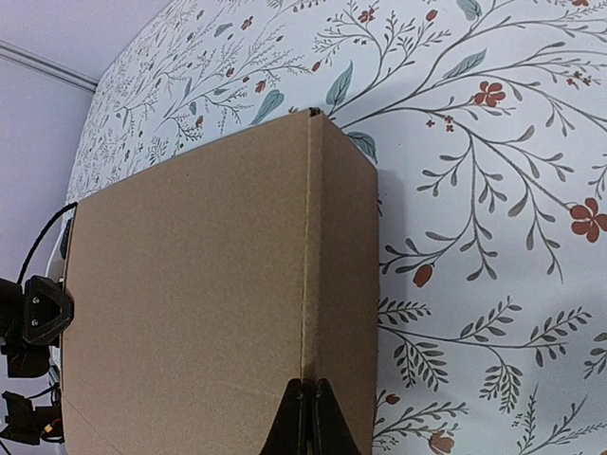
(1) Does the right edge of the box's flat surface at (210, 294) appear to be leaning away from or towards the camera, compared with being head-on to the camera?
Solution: towards
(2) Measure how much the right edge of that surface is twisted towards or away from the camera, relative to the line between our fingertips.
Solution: towards by 31 deg
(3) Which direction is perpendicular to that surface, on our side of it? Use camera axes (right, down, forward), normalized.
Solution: x=-0.52, y=-0.21, z=-0.83
